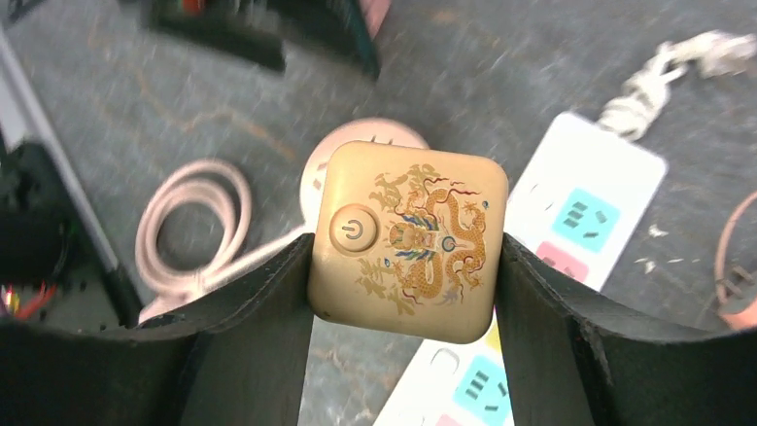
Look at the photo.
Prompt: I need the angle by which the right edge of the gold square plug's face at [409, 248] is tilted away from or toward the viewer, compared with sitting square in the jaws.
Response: 0 deg

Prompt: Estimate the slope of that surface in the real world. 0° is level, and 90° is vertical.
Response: 11 deg

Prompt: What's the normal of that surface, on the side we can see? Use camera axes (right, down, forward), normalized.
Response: [-0.08, 0.01, -1.00]

